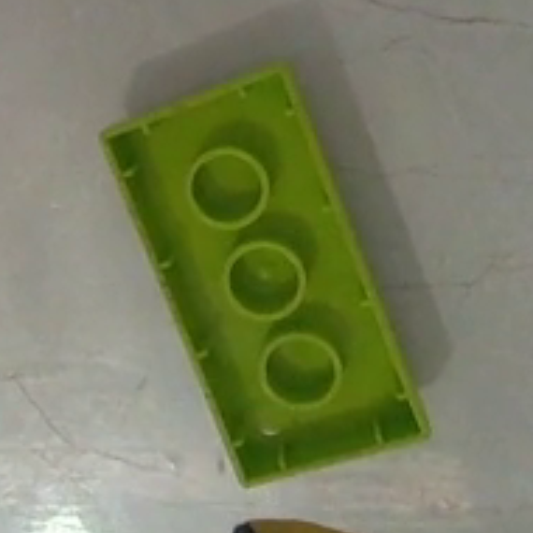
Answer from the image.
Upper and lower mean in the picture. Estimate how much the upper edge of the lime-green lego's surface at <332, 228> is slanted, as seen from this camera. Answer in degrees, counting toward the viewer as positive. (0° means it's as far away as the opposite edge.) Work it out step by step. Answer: Normal (right, down, forward): [-0.06, 0.26, -0.96]
Result: 13
